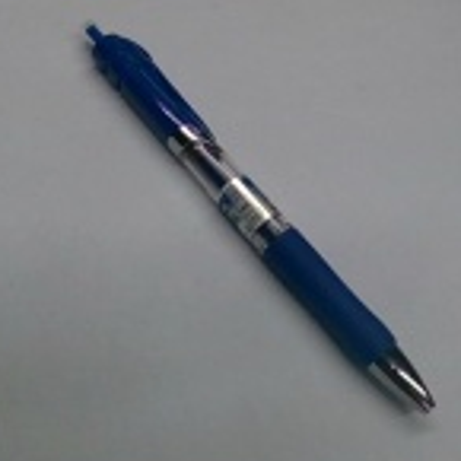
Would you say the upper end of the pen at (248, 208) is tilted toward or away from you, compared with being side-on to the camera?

away

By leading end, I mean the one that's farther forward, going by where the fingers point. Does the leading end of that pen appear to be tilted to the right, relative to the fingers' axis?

nope

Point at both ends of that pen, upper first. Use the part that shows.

(88, 26) and (426, 412)

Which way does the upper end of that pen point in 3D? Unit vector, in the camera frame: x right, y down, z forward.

[-0.61, -0.72, 0.32]

